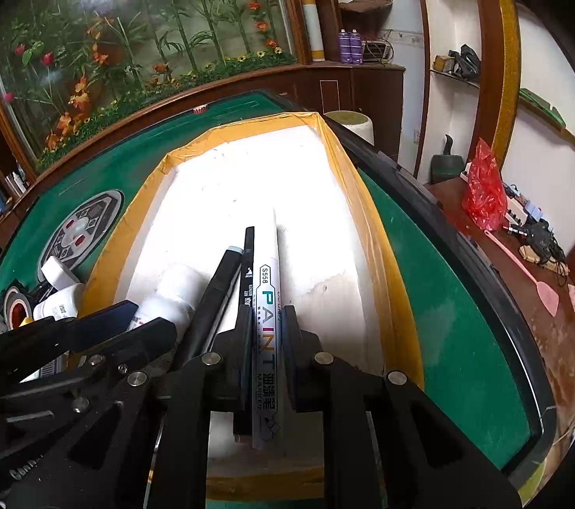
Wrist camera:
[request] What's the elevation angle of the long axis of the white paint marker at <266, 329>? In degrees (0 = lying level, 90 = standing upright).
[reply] 3 degrees
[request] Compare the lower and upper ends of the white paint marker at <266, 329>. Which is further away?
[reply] upper
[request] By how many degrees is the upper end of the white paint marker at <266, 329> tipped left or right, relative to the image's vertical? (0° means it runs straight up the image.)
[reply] 0 degrees
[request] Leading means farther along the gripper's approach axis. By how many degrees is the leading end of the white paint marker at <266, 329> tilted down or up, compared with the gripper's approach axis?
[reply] up by 39 degrees
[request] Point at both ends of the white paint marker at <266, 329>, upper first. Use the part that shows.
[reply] <265, 206> and <267, 450>
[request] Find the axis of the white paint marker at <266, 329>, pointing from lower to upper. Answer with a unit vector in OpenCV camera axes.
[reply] (-0.06, -0.80, 0.59)
